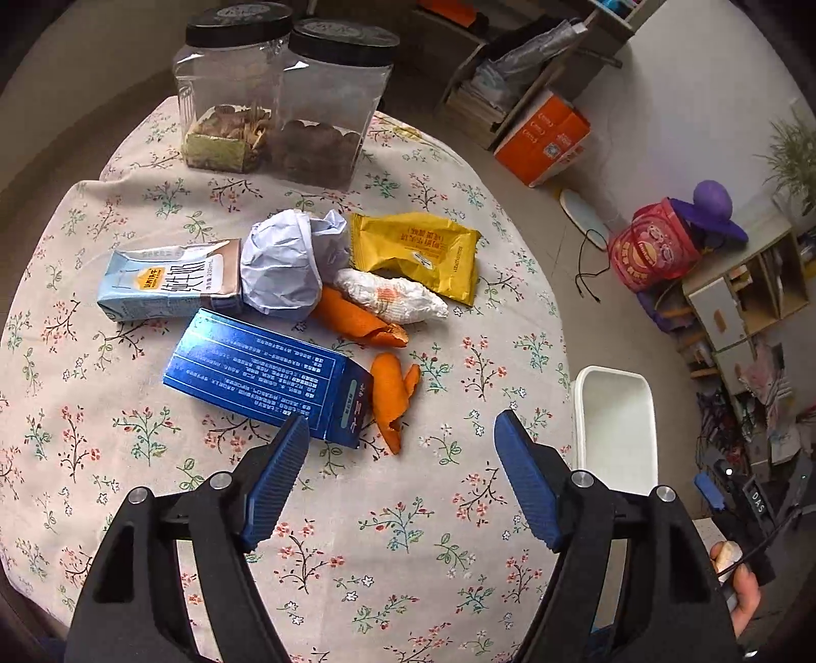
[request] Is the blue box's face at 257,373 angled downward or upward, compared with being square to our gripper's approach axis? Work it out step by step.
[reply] Normal (right, down, forward): x=0.36, y=-0.36, z=-0.86
Fingers: x=-0.03, y=-0.25, z=0.97
Result: up
